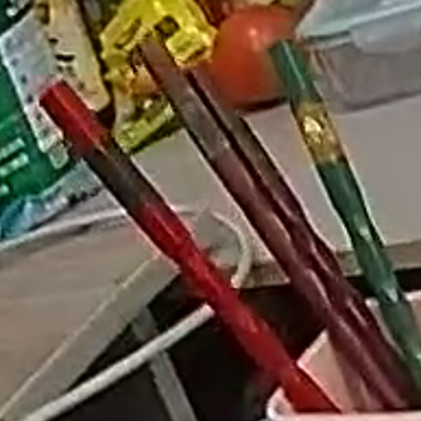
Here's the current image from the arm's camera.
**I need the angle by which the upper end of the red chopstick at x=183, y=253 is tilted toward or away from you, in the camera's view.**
7° toward me

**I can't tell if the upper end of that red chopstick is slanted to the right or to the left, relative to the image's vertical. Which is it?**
to the left

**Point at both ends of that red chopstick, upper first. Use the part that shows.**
x=47, y=85 and x=325, y=418

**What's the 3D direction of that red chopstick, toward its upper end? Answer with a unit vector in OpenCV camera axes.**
[-0.65, -0.76, -0.10]

